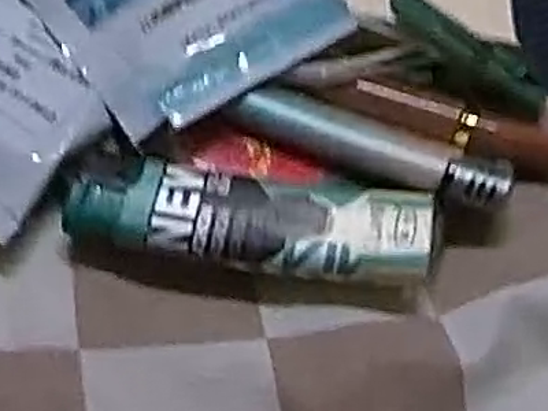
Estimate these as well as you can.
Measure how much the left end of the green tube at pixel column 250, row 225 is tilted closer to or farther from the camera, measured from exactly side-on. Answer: 1 degree farther from the camera
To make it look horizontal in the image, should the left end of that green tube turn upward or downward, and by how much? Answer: turn it 10 degrees downward
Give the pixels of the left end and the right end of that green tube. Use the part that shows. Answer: column 69, row 183 and column 433, row 250
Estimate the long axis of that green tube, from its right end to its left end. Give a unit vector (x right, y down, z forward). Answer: [-0.98, -0.20, 0.00]
